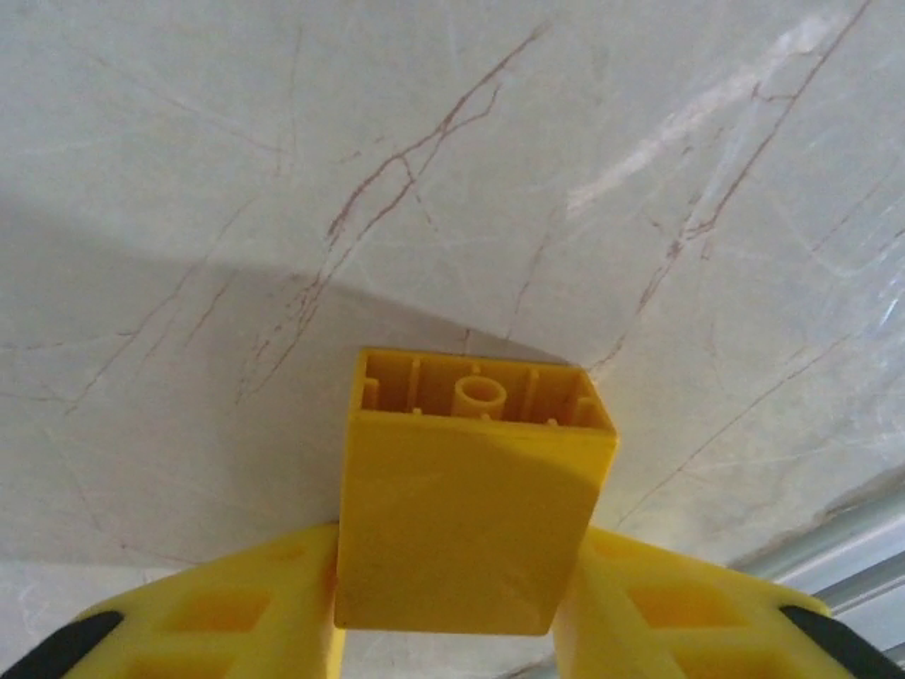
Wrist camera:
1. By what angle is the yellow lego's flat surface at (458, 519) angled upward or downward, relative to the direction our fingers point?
downward by 3 degrees
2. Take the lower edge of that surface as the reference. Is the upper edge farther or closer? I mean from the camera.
closer
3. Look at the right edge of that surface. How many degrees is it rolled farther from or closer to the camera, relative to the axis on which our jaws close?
farther from the camera by 1 degree
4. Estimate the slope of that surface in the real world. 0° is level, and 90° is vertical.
2 degrees
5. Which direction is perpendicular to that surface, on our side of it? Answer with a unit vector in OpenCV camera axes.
[0.03, 0.47, -0.88]
